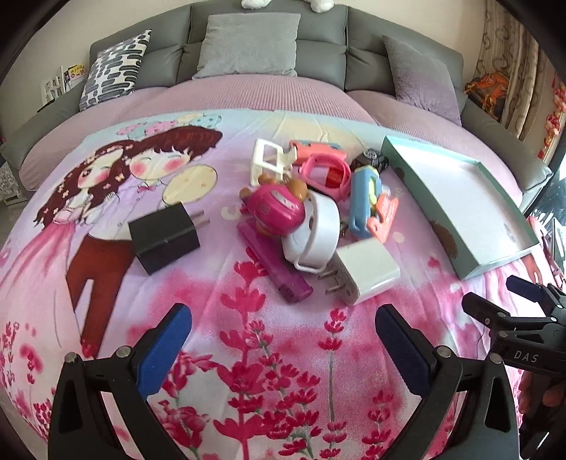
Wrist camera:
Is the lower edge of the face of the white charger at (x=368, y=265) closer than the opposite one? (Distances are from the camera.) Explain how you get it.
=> Normal (right, down, forward): (0.08, -0.66, -0.75)
Result: yes
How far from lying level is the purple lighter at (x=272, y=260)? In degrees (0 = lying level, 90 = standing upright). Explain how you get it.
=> Ends: lower (x=303, y=300); upper (x=241, y=219)
Axis, upper to lower (right, down, forward): (0.57, 0.65, -0.50)
Up: (0.08, -0.66, -0.75)
Result: 0 degrees
